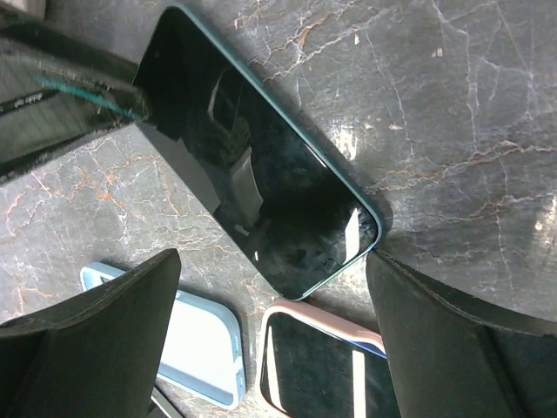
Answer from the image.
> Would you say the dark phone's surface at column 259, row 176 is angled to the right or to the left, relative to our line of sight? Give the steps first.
Normal (right, down, forward): (-0.50, 0.28, -0.82)
Result: to the left
